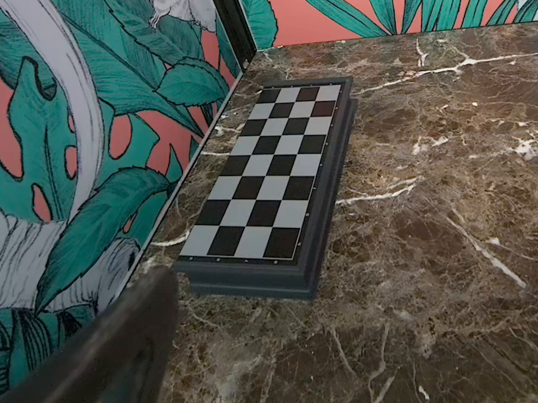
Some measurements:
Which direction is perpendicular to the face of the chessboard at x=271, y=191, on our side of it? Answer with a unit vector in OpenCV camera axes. (-0.33, -0.60, -0.73)
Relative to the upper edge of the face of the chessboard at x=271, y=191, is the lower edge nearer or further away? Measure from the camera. nearer
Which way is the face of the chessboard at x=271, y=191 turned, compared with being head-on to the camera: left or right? left
